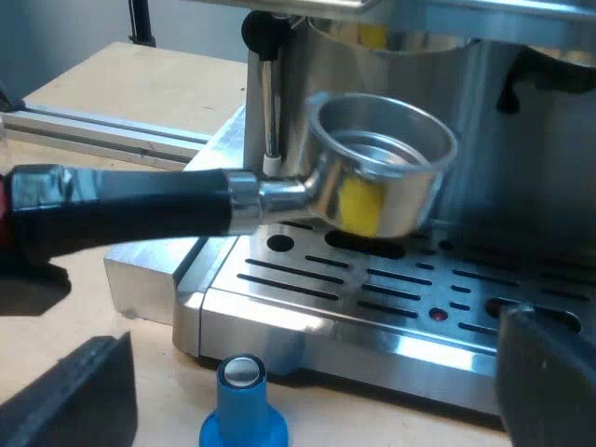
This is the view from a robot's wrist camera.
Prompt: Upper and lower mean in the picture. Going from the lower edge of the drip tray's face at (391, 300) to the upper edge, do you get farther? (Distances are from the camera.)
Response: yes

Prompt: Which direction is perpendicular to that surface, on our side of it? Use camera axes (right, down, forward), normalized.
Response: [0.03, -0.79, -0.62]

